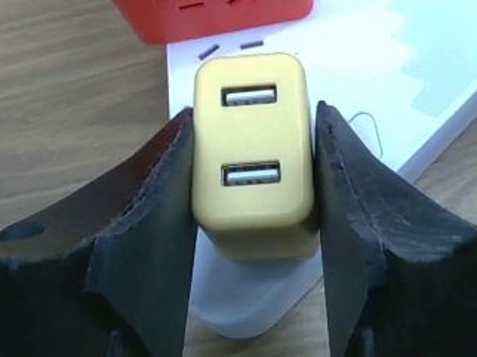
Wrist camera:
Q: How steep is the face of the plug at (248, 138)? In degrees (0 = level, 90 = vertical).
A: 7°
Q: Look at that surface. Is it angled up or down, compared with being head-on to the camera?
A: Up
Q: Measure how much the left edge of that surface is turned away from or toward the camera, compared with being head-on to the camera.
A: Away by 6°
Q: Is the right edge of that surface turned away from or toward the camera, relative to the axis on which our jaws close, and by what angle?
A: Toward by 2°
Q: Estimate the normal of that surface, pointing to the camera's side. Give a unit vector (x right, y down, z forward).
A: x=-0.11, y=-0.25, z=-0.96
